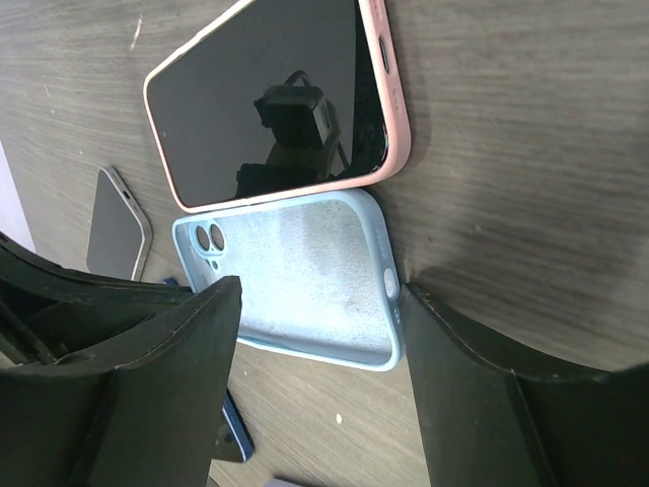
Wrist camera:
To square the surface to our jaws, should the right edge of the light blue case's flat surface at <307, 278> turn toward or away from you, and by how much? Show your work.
Normal (right, down, forward): (-0.65, 0.31, -0.70)
Line between the fingertips: (1.00, 0.01, 0.00)
Result: Turn it away from me by 40°.
